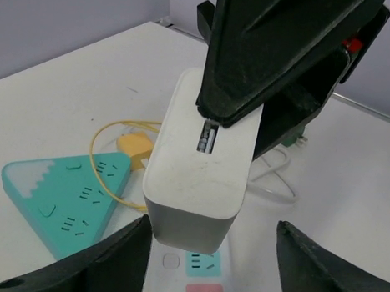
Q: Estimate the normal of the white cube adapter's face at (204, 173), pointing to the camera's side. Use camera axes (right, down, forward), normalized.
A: [0.03, -0.46, -0.89]
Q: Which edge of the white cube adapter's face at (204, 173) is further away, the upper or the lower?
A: upper
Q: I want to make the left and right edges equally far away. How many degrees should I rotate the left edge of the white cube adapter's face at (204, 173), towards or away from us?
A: turn it 4 degrees away from us
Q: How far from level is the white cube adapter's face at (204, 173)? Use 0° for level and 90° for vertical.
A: 21 degrees
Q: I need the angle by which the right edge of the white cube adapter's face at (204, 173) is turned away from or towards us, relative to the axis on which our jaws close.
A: 7 degrees away
